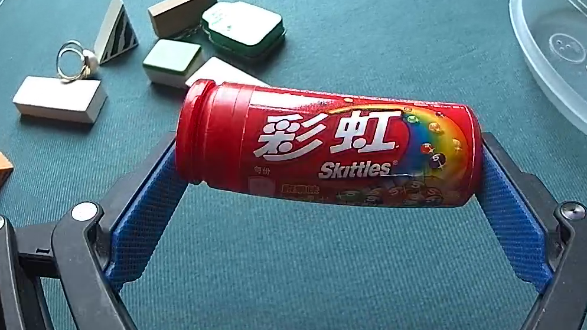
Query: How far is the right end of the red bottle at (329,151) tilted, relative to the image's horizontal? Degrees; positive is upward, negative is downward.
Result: -6
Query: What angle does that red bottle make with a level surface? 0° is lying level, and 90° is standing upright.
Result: 7°.
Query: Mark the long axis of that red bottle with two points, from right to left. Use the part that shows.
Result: (481,161) and (178,126)
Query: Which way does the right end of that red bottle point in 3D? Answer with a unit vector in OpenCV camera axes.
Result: (0.99, 0.13, -0.04)
